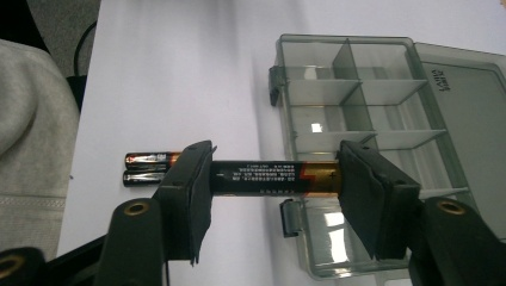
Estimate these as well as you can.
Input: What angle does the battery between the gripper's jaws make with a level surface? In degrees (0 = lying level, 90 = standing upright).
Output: 7°.
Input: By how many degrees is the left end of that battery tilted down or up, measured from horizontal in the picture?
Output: 0°.
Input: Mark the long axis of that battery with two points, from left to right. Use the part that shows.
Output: 210,178 and 339,179
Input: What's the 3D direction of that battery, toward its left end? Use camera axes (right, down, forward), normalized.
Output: x=-1.00, y=0.00, z=0.03
